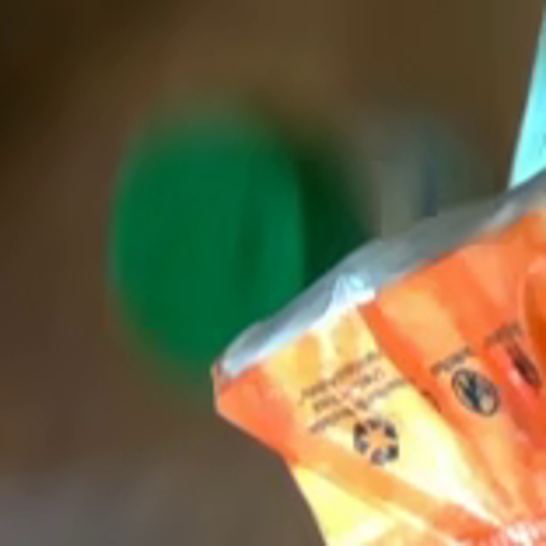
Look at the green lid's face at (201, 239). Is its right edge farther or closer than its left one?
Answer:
closer
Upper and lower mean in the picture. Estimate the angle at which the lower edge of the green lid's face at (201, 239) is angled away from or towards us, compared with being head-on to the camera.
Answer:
away by 7 deg
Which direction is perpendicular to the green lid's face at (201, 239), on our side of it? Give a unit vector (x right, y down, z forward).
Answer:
[-0.71, 0.11, -0.69]
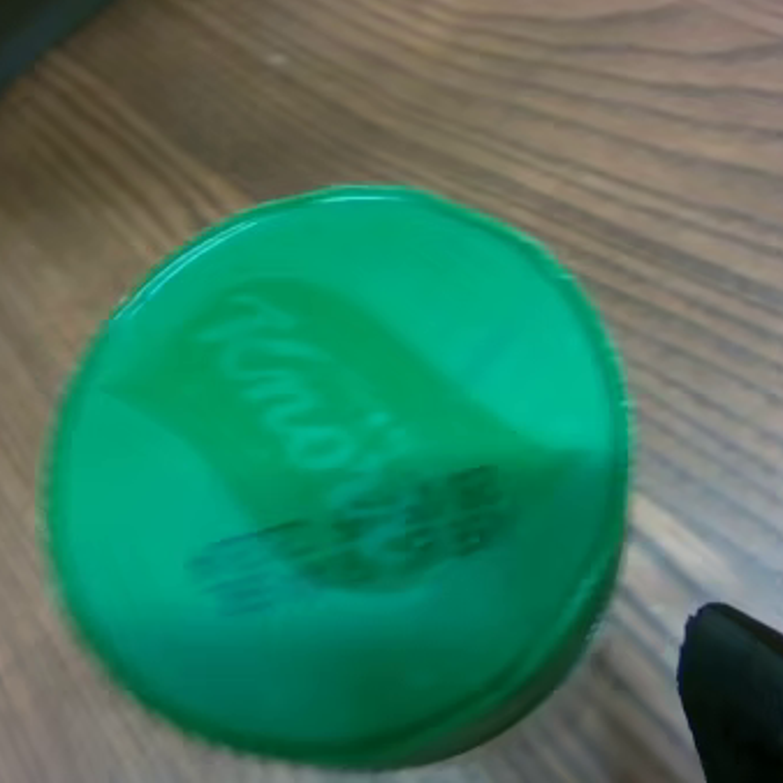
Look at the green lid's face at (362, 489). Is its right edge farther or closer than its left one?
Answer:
closer
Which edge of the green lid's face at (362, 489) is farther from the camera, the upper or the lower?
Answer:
upper
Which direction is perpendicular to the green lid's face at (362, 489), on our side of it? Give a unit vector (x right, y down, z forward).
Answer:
[-0.19, -0.41, -0.89]
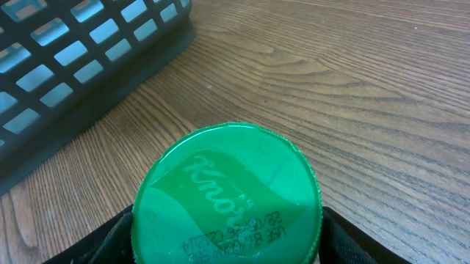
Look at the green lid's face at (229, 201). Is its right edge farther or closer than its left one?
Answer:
closer
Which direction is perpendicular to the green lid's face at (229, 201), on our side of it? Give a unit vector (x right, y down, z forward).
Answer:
[-0.18, -0.57, -0.80]
